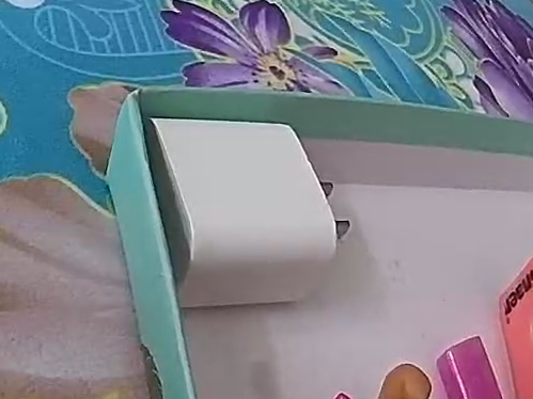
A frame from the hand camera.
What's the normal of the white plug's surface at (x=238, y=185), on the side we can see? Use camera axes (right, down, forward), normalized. x=0.43, y=-0.60, z=-0.67
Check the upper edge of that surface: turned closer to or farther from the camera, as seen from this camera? Farther
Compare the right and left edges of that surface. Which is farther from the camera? Right
